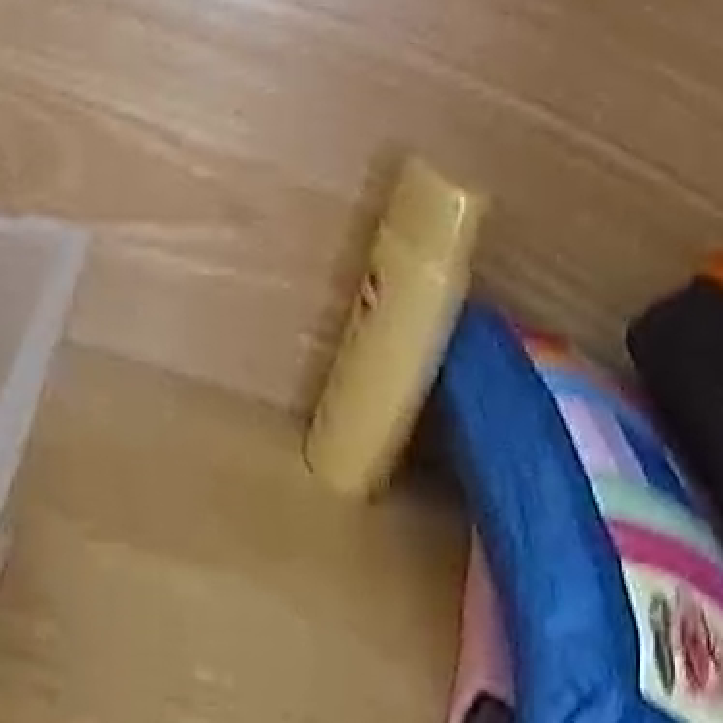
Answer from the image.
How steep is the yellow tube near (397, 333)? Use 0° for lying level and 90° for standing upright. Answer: 88°
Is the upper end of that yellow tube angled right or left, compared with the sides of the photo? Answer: Right
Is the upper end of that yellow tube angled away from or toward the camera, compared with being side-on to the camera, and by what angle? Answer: 18° toward the camera
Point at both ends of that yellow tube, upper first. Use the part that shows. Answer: (449, 172) and (337, 492)
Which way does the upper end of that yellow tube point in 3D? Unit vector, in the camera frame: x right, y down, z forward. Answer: [0.36, -0.87, -0.34]
